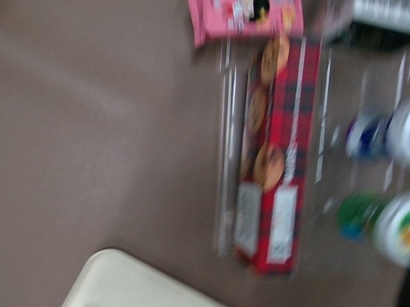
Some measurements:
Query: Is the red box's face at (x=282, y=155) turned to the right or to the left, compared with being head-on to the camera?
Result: to the right
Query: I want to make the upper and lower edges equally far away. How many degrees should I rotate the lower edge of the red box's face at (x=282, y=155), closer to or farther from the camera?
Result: turn it farther from the camera by 1 degree
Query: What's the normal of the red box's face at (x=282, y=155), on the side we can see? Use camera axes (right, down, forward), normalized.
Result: (0.17, -0.03, -0.99)
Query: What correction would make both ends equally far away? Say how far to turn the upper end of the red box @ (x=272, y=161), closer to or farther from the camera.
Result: turn it closer to the camera by 2 degrees
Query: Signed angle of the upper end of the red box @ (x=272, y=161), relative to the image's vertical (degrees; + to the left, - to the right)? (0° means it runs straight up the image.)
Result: -5
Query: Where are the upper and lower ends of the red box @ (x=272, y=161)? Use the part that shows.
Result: (x=282, y=36) and (x=262, y=273)
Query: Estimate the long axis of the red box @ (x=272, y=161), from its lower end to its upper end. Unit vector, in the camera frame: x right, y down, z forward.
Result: (0.04, -1.00, 0.04)
